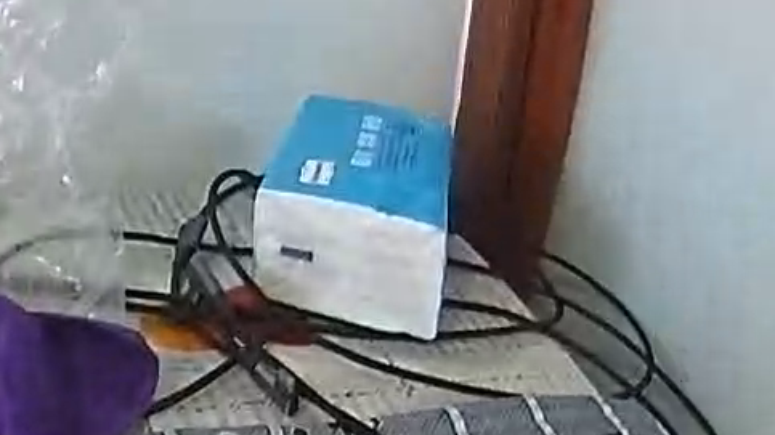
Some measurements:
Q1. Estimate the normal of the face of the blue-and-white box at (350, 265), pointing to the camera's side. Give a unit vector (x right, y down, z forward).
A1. [-0.09, 0.36, -0.93]

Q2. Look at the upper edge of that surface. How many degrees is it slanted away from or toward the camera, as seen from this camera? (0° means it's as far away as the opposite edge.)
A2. 24 degrees toward the camera

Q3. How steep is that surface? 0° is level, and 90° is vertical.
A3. 86 degrees

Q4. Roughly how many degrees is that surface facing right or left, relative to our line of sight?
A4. 8 degrees left

